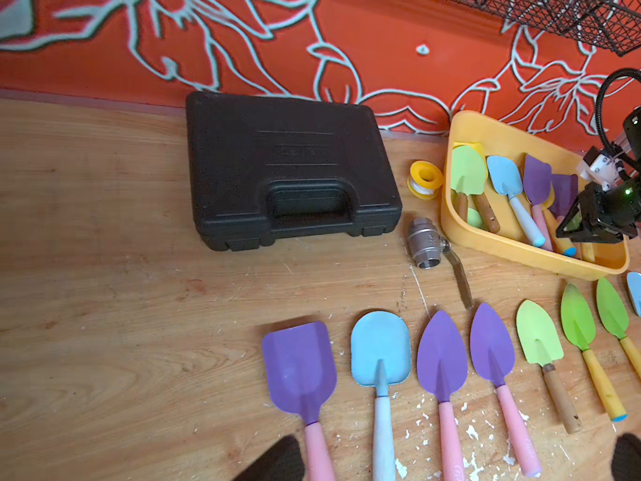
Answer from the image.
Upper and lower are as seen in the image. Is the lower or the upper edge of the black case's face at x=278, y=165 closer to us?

lower

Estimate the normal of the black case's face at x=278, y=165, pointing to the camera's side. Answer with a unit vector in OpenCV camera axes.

(0.03, -0.51, -0.86)

